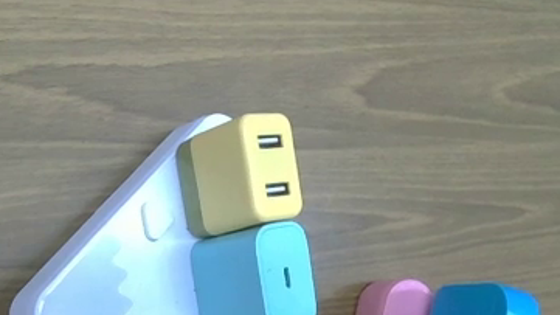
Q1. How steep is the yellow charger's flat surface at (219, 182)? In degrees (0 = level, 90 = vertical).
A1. 76 degrees

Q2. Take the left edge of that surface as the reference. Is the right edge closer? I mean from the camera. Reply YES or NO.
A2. YES

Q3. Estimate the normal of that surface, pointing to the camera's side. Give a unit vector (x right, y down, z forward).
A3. (-0.69, 0.05, -0.72)

